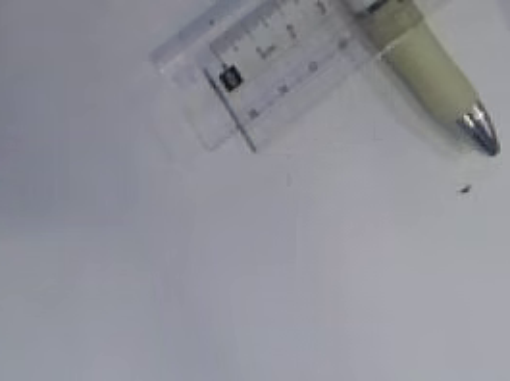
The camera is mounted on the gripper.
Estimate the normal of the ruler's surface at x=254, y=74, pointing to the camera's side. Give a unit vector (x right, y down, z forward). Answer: (0.50, -0.08, -0.86)
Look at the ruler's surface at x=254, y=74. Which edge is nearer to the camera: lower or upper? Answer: the lower edge
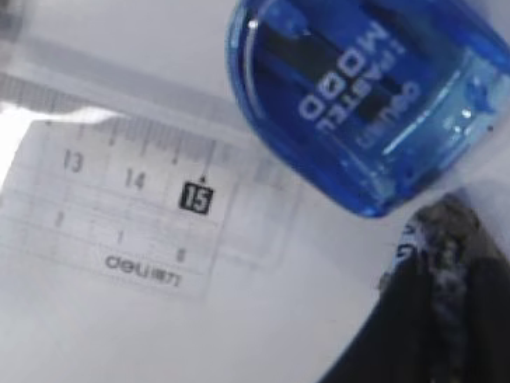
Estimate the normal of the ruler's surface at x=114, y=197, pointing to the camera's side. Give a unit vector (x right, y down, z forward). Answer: (-0.28, 0.30, -0.91)
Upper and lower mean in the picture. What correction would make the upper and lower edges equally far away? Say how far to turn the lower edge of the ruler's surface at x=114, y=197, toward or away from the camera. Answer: turn it 20 degrees toward the camera
